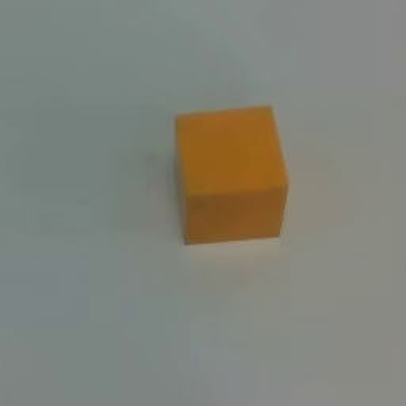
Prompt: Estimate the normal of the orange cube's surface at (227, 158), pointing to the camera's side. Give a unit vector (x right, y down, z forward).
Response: (0.03, -0.53, -0.85)

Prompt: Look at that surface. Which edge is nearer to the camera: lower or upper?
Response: The lower edge

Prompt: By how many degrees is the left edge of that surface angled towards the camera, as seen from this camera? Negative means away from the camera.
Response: 3

